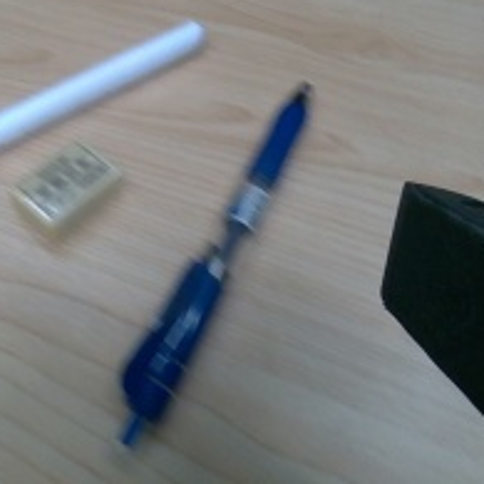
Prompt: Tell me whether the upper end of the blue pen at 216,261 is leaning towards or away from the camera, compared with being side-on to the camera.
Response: Away.

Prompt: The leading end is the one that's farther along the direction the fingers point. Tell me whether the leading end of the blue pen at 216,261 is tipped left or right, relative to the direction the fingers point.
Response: Right.

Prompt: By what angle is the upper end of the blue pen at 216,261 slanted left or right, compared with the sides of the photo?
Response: 28° right.

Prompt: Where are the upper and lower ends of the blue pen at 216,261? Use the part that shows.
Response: 310,86 and 118,440

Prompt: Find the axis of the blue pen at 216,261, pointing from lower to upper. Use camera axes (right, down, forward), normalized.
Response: x=0.40, y=-0.77, z=0.50

